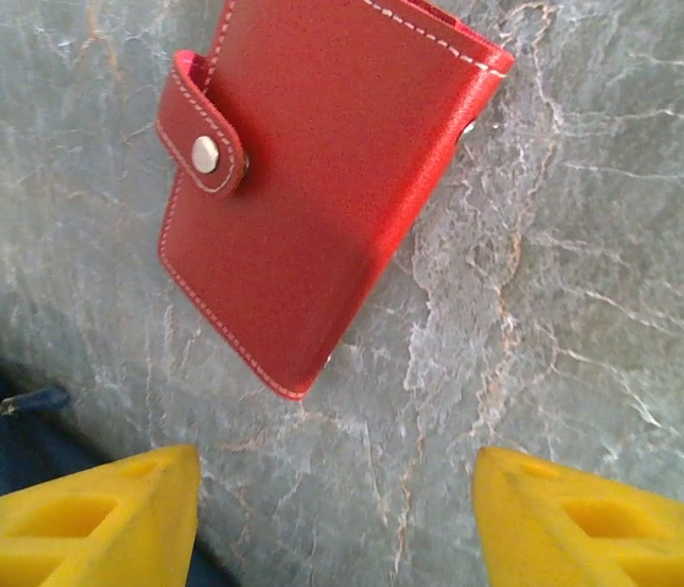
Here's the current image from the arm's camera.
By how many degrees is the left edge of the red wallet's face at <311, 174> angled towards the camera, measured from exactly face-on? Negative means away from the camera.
-37
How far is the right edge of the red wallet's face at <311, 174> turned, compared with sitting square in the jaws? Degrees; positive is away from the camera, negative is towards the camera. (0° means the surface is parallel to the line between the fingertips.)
-34
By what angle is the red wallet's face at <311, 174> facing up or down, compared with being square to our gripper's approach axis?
9° up
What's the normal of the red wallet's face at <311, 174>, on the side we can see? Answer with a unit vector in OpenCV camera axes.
(-0.55, 0.25, -0.79)
